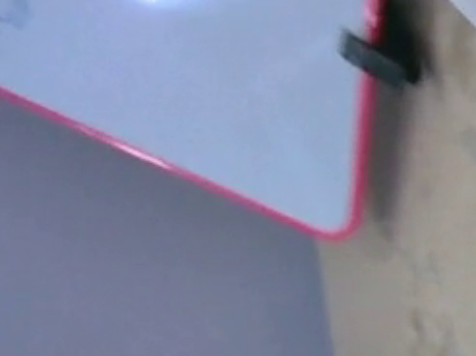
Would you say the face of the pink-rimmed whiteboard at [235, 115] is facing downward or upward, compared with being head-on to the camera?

Downward

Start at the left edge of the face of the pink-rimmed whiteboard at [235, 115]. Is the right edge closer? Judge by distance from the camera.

Yes

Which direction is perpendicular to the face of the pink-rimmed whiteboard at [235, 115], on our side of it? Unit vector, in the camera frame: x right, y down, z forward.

[-0.56, 0.46, -0.69]

